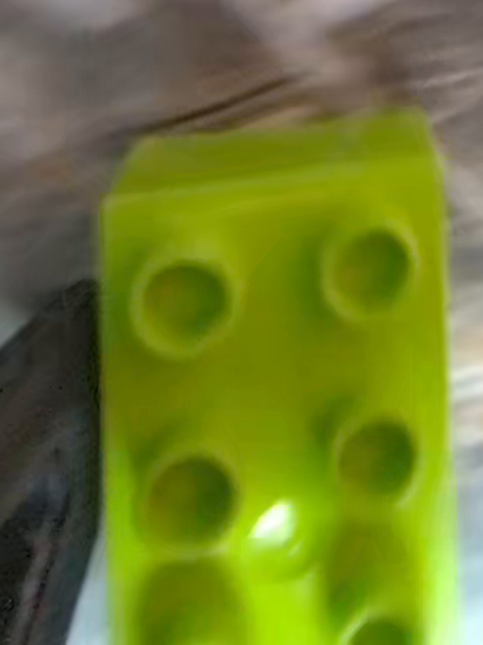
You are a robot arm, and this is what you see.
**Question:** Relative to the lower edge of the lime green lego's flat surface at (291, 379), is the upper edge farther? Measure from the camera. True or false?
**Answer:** False

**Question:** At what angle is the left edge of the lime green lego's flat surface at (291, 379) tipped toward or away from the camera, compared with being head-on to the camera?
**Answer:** 8° away

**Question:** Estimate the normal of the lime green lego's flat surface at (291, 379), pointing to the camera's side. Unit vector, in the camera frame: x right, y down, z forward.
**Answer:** (-0.17, 0.40, -0.90)

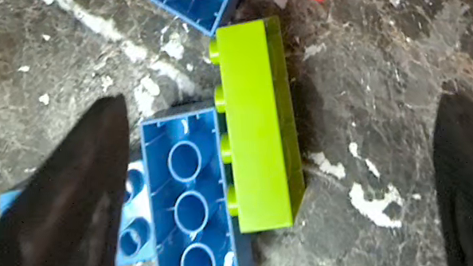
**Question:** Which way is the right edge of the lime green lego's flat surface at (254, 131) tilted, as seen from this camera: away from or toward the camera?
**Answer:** Toward

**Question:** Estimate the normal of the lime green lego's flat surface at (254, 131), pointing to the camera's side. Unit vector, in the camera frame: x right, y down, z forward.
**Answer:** (-0.27, 0.23, -0.94)

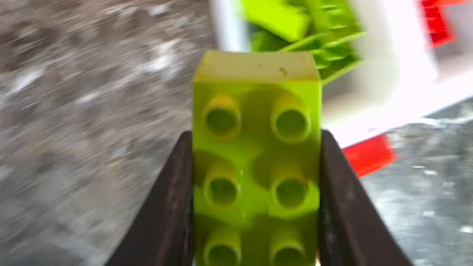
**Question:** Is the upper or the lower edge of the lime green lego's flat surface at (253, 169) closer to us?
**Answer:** Upper

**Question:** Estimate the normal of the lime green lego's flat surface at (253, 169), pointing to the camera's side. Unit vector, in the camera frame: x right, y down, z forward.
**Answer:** (-0.06, 0.51, -0.86)

